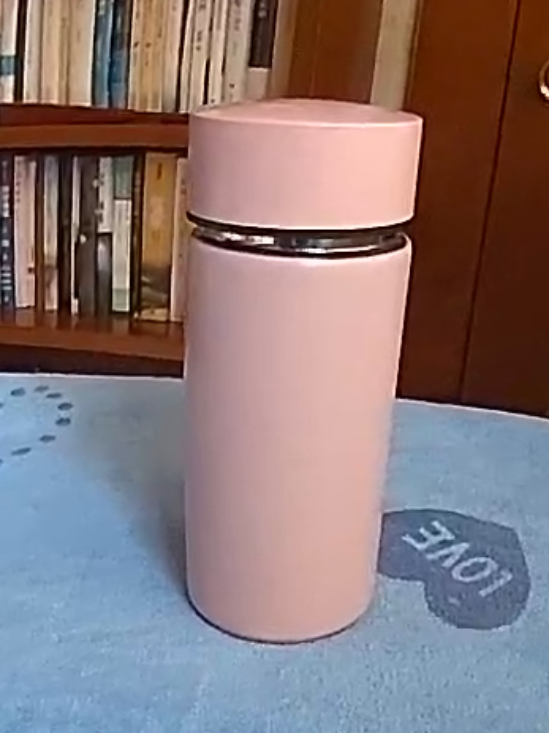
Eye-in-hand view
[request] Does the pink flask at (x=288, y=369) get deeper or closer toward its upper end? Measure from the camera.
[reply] Closer.
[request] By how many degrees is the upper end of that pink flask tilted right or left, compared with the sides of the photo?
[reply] Right by 2°.
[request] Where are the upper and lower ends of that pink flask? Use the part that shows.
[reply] (x=302, y=98) and (x=282, y=643)
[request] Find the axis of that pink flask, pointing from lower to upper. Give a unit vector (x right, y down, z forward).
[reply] (0.02, -0.94, -0.34)
